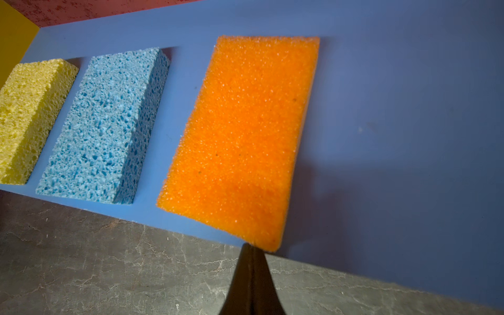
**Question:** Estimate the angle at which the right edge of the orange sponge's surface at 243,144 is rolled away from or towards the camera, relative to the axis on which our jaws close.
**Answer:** 12 degrees towards the camera

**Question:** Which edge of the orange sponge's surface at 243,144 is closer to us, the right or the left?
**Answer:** the right edge

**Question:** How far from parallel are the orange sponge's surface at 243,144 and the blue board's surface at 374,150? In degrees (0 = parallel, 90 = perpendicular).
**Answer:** 2 degrees

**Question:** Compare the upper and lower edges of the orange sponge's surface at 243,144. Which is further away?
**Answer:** the upper edge

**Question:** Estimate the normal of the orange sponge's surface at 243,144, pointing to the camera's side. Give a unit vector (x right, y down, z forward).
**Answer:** [-0.19, -0.29, -0.94]

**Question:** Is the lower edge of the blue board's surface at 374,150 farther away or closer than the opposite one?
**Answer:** closer

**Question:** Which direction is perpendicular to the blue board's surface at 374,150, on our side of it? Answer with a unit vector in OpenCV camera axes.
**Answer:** [-0.22, -0.29, -0.93]

